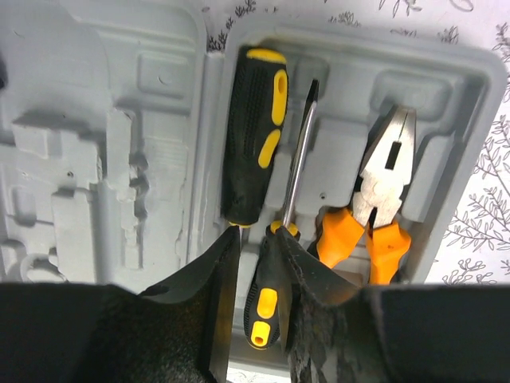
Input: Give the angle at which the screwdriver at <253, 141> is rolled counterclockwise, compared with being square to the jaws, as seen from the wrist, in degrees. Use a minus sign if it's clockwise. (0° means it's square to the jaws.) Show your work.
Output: Ends: upper <269, 49>; lower <238, 226>
Axis, lower to upper (right, down, forward): x=0.17, y=-0.88, z=-0.45
Fingers: x=0.01, y=-0.76, z=0.65
Result: -11
